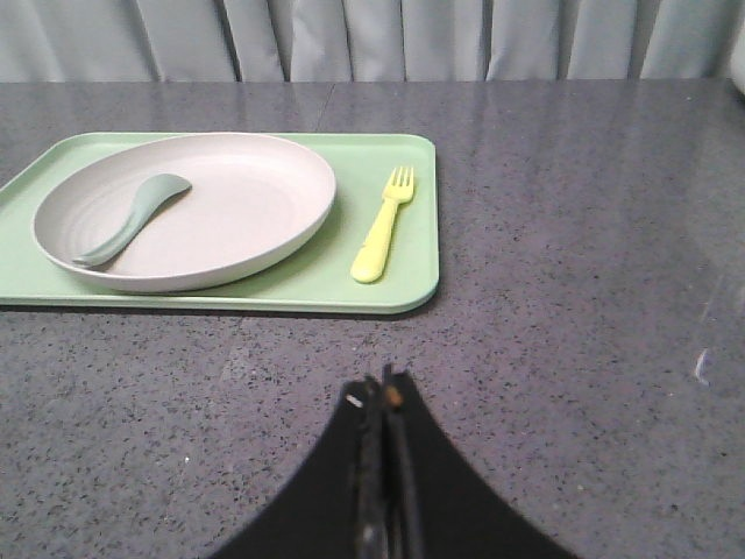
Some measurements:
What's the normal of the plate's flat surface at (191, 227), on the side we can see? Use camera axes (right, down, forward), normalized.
x=-0.01, y=-0.77, z=-0.63

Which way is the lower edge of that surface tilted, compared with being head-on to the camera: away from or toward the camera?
Toward

